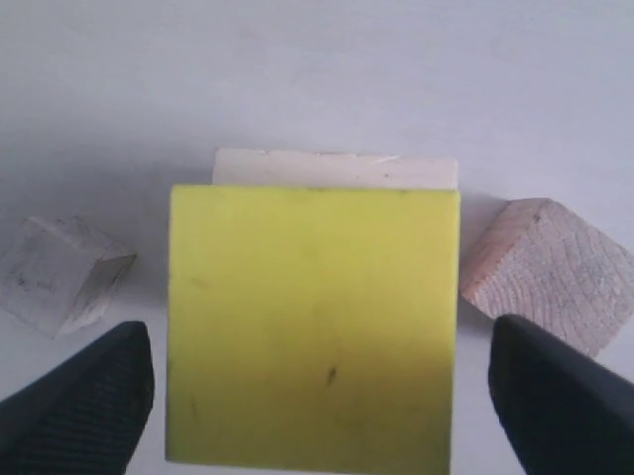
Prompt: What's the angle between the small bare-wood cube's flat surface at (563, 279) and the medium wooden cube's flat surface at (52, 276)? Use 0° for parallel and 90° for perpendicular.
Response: 1 deg

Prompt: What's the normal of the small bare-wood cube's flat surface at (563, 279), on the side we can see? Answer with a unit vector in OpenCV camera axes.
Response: (-0.10, 0.07, -0.99)

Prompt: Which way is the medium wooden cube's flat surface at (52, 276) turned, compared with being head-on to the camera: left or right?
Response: left

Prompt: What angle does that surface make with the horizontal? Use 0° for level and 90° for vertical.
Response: 1 deg

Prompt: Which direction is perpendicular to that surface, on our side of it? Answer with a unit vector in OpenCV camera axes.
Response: (-0.09, 0.05, -0.99)

